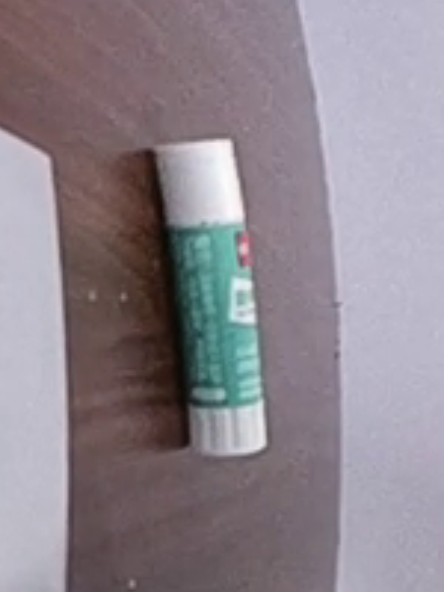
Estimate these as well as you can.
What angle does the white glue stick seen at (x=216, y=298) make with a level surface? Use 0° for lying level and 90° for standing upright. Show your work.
Ends: upper (x=193, y=140); lower (x=229, y=456)
Axis, lower to upper (right, down, forward): (-0.09, -0.99, -0.09)
Up: (0.97, -0.07, -0.24)
Result: 0 deg
